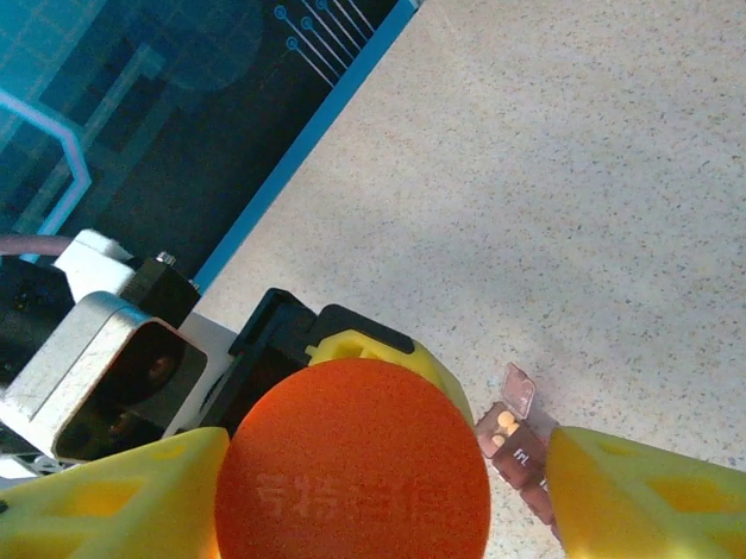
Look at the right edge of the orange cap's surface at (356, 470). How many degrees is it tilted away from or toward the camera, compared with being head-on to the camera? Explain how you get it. Normal (right, down, forward): (-0.08, -0.40, -0.91)
Result: Toward by 7°
